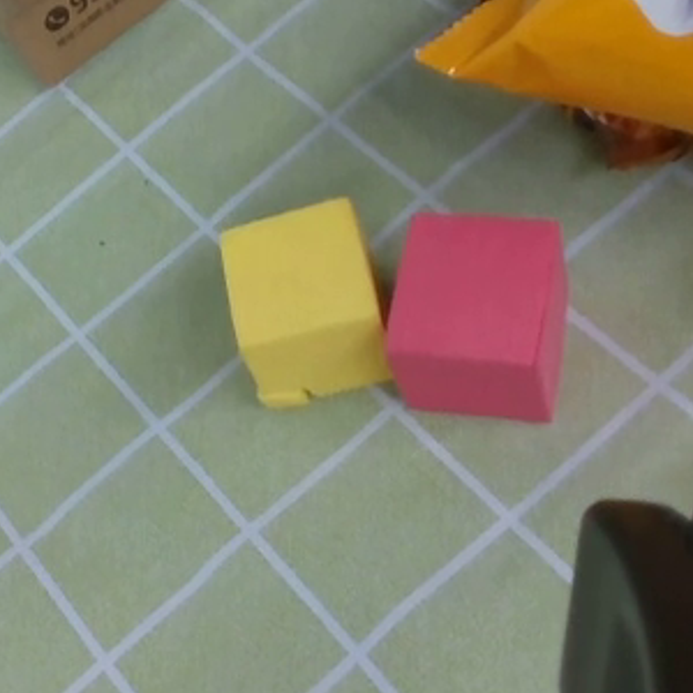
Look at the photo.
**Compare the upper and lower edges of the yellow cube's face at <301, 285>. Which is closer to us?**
lower

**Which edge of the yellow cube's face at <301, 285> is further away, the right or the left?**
left

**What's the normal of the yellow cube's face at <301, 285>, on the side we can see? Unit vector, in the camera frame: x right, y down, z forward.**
(-0.19, -0.40, -0.90)

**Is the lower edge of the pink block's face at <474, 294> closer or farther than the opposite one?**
closer

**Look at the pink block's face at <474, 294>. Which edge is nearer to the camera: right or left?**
right

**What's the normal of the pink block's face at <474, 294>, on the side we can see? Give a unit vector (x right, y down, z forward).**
(-0.23, -0.41, -0.88)

